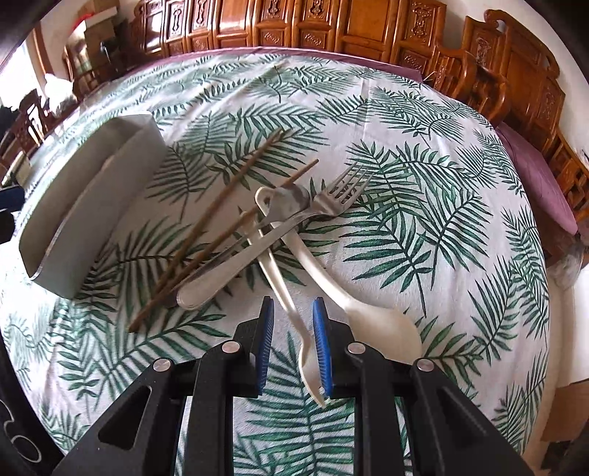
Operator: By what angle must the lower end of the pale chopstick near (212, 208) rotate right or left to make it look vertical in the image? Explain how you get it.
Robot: Ends: lower (155, 295); upper (280, 129)
Result: Turn it right by 37°.
